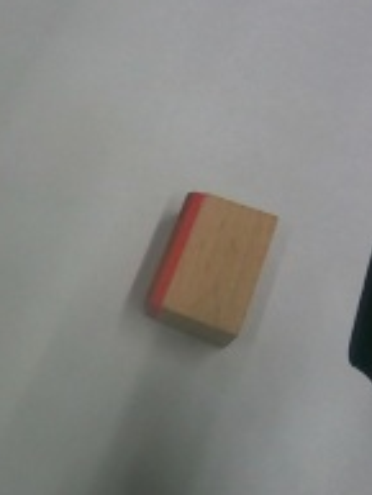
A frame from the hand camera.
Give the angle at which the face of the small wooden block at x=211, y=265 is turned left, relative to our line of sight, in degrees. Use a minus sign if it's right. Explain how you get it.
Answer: Normal (right, down, forward): (0.17, -0.33, -0.93)
Result: -13
